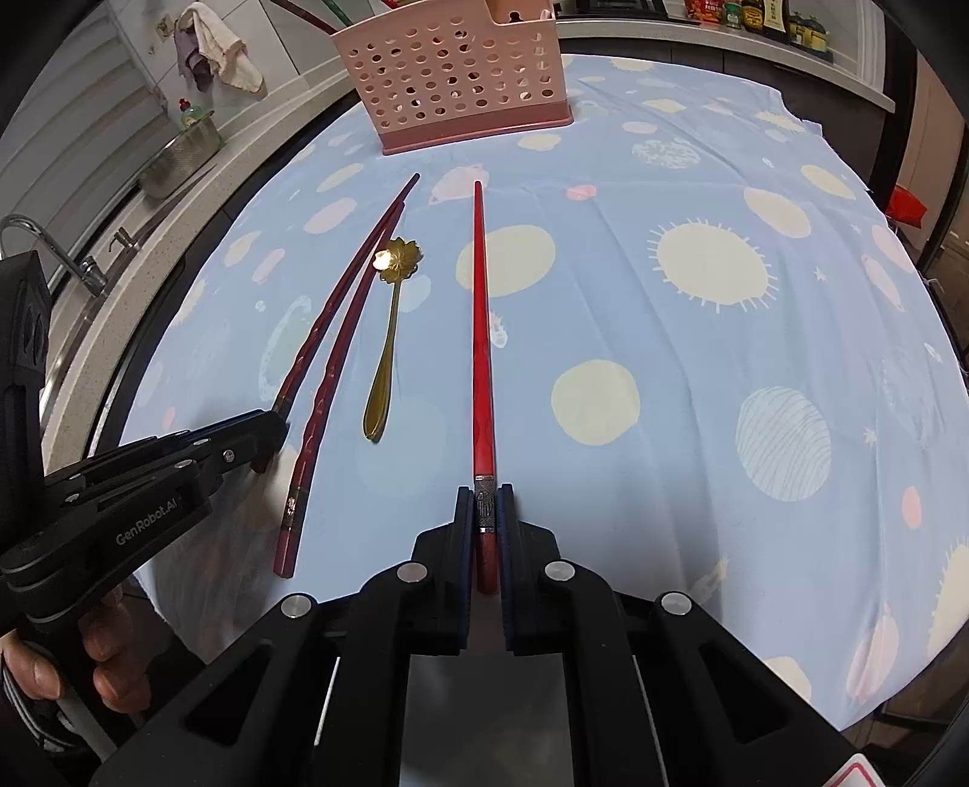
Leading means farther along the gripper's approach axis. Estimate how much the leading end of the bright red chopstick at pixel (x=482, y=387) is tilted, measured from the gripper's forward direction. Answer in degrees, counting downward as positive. -46
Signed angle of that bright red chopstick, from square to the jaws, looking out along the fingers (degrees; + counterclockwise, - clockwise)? 2
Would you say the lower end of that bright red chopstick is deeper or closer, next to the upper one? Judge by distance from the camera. closer
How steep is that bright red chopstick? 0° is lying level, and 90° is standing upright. 1°
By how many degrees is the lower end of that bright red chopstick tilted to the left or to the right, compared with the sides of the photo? 1° to the right
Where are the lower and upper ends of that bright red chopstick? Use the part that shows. (x=487, y=593) and (x=478, y=182)
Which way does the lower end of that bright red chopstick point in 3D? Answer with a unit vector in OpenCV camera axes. (0.02, 0.86, -0.52)
